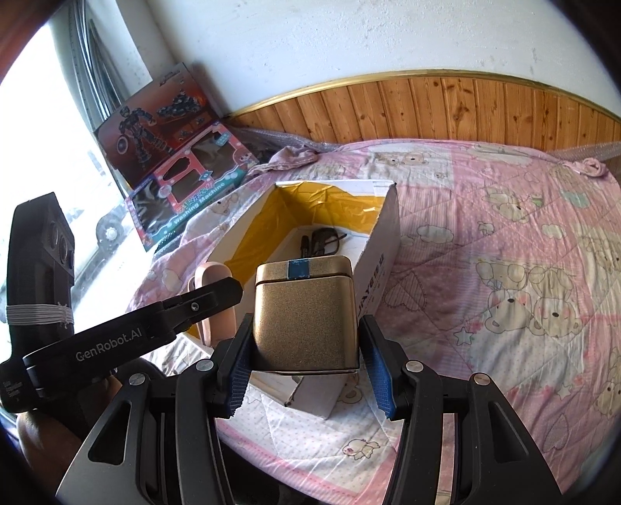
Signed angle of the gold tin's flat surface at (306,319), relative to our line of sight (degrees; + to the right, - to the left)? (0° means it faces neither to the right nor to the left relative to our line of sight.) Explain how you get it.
Normal (right, down, forward): (-0.21, -0.45, -0.87)
Result: -13
